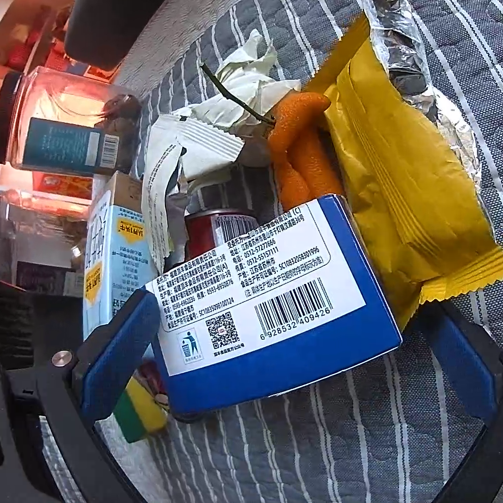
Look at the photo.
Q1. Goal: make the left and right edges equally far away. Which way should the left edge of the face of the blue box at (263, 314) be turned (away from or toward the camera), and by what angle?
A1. turn it 22 degrees toward the camera

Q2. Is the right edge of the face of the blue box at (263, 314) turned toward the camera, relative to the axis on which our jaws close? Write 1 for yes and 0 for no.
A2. 1

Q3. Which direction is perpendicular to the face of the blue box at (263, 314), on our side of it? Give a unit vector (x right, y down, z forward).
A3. [-0.40, -0.16, -0.90]

